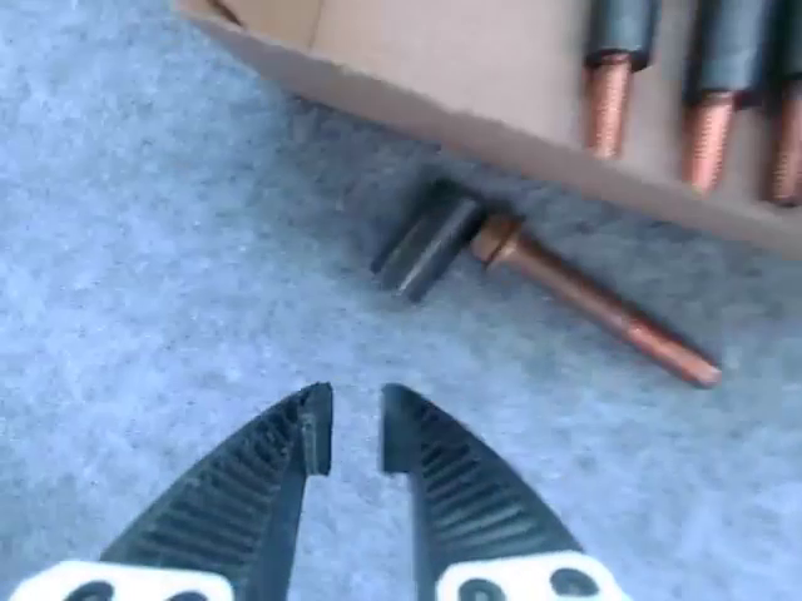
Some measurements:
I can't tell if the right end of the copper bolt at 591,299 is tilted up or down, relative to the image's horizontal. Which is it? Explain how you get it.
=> Ends: right 717,383; left 482,227
Result: down
